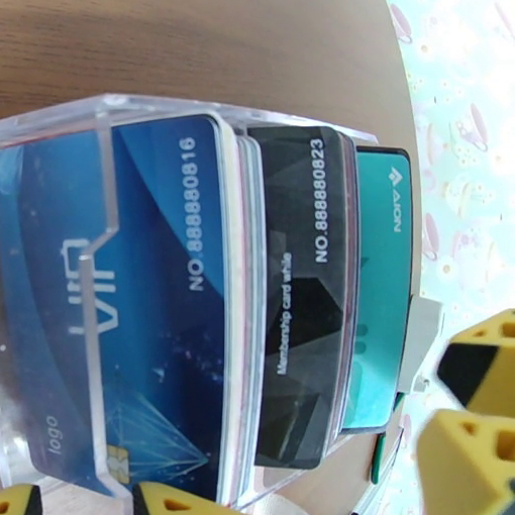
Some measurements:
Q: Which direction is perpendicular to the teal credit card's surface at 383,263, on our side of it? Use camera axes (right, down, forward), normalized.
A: [0.04, 0.08, -1.00]
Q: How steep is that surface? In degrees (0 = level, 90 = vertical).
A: 55 degrees
